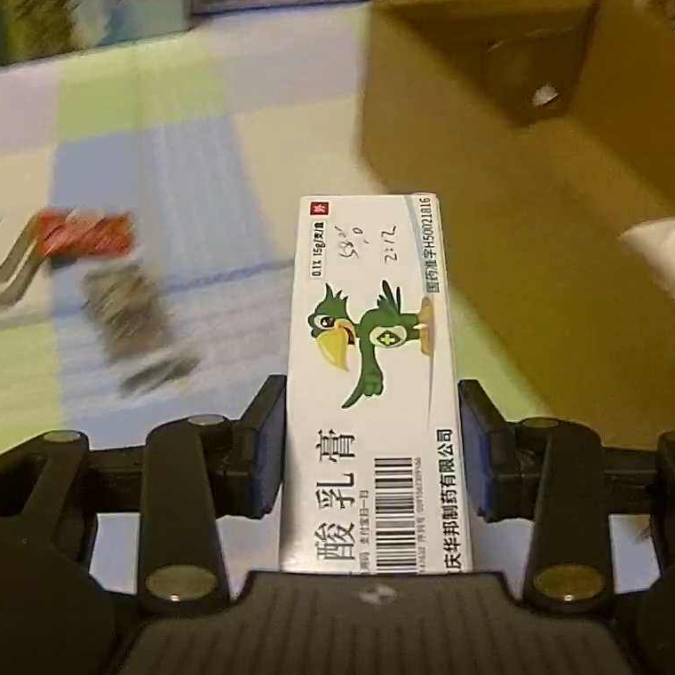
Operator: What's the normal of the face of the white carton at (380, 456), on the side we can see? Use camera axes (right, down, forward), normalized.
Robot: x=-0.01, y=-0.43, z=-0.90
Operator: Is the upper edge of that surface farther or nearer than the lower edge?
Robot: farther
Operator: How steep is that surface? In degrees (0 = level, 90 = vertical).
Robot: 13 degrees
